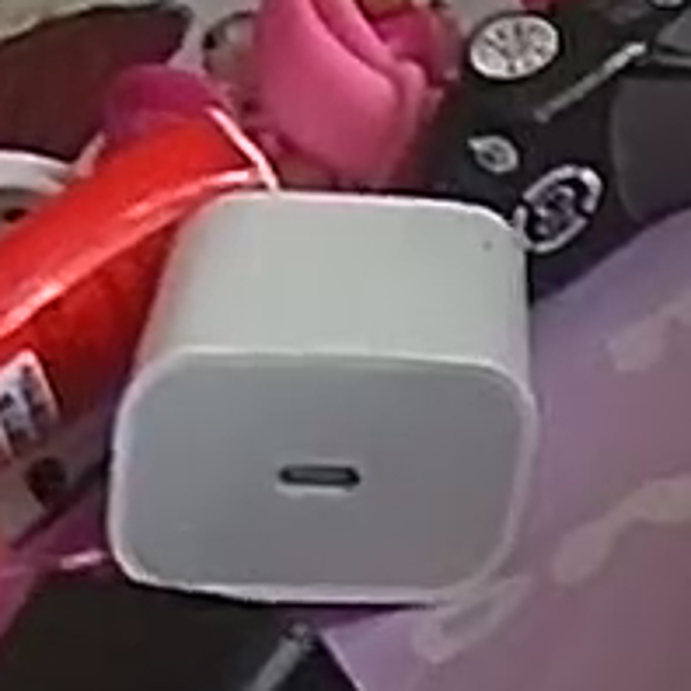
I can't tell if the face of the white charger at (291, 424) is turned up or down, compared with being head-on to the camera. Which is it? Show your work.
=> Normal (right, down, forward): x=-0.06, y=0.36, z=-0.93
Result: Down.
